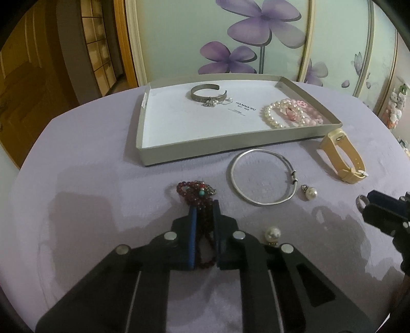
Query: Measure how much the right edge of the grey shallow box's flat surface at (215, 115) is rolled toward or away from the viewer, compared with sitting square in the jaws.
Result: toward by 2°
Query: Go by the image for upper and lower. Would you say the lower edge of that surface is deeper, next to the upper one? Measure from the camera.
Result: no
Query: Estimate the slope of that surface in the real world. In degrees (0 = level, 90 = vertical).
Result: 1°
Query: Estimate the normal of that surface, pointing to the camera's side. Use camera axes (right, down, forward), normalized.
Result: (-0.01, -0.62, -0.78)
